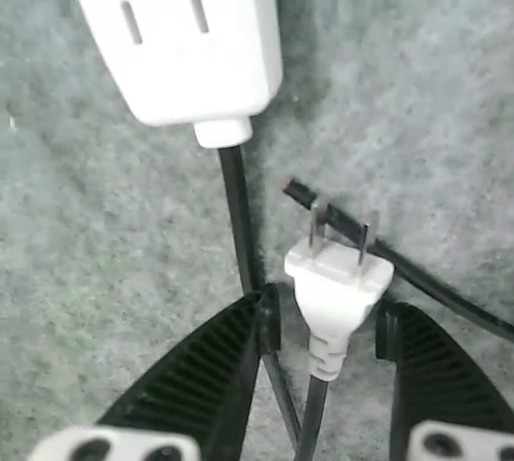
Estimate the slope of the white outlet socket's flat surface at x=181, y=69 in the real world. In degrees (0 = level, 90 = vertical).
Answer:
6°.
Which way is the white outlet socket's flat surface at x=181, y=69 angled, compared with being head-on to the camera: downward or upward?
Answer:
Downward.
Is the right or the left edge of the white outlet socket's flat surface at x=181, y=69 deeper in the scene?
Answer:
The left edge.
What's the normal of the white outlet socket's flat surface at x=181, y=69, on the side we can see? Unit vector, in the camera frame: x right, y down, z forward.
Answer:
x=-0.18, y=0.56, z=-0.81
